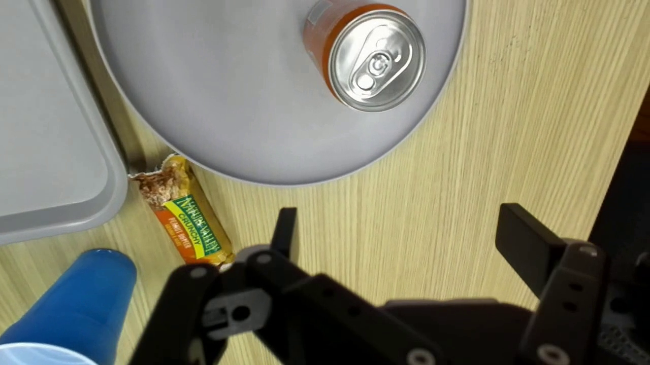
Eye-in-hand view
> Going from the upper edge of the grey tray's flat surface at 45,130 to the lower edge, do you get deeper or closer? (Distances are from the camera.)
Deeper
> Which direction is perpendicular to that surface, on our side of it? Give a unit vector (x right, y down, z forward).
x=0.13, y=0.50, z=-0.85
